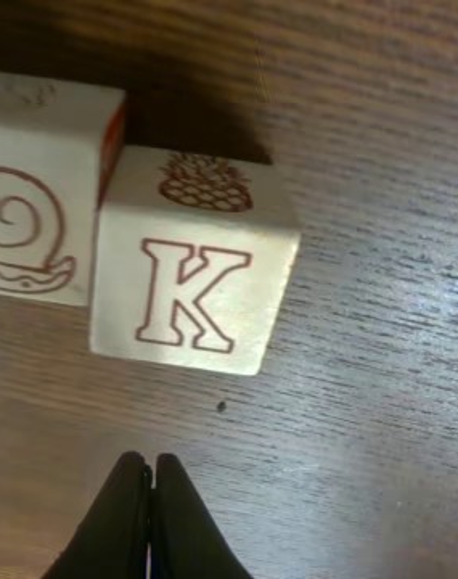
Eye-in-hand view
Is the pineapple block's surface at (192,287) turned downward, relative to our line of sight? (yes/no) Yes
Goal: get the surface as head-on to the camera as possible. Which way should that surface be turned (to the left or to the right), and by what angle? 0°
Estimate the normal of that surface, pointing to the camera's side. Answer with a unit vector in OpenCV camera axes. (0.06, 0.54, -0.84)
